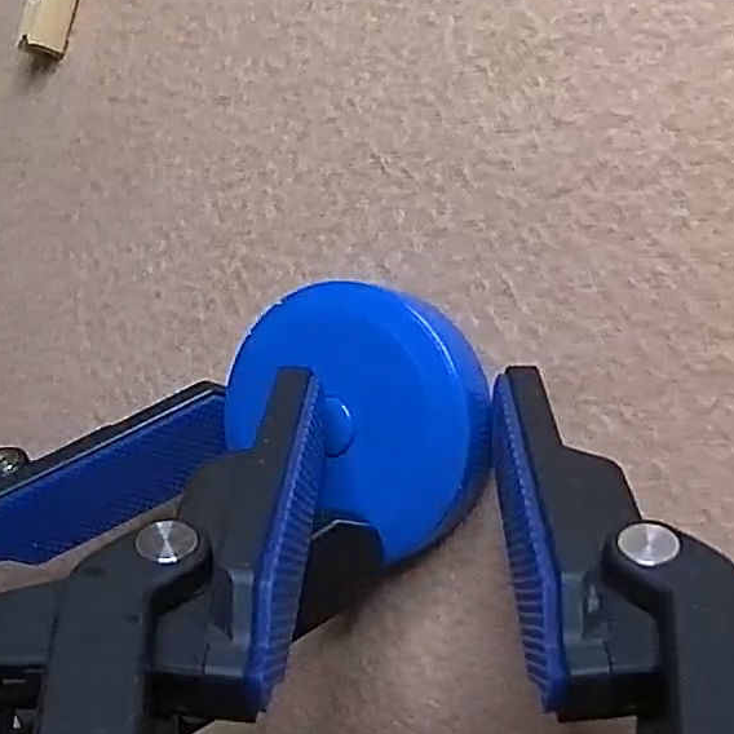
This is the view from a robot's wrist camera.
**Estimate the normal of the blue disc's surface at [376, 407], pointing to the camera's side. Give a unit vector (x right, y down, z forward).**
(-0.48, -0.01, -0.88)

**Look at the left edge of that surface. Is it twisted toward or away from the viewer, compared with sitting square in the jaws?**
Away.

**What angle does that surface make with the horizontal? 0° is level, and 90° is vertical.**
3°.

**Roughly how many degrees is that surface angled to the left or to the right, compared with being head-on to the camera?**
28° left.

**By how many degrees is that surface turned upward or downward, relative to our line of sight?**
2° down.

